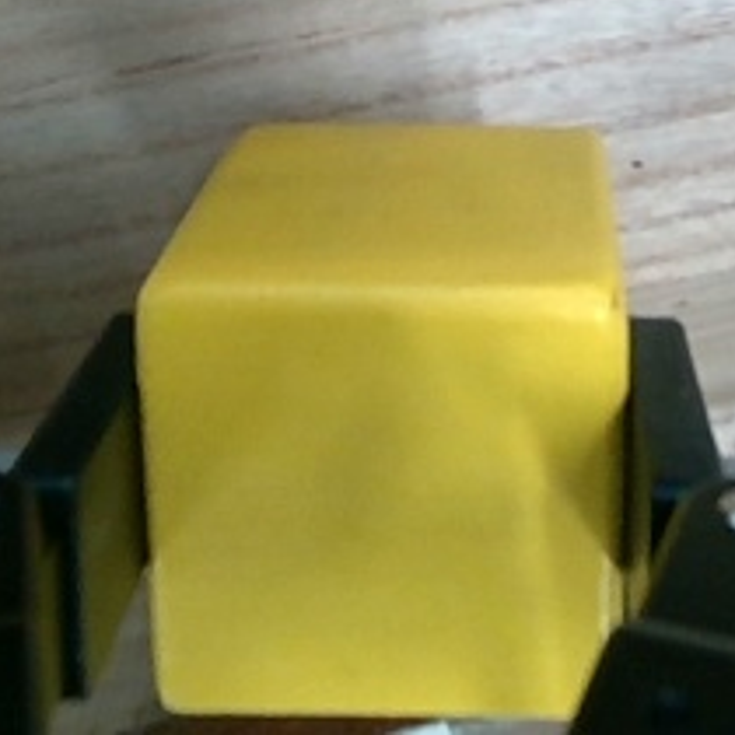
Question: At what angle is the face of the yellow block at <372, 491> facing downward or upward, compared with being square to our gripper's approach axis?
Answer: 0 degrees

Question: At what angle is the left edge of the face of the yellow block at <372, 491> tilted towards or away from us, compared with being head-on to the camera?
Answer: away by 6 degrees

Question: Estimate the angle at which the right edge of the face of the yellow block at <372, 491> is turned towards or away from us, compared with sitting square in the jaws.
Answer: towards by 1 degree

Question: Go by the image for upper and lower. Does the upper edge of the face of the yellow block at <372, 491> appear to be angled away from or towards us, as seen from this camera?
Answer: towards

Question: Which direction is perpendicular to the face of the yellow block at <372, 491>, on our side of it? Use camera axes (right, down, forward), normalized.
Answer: x=-0.09, y=0.43, z=-0.90

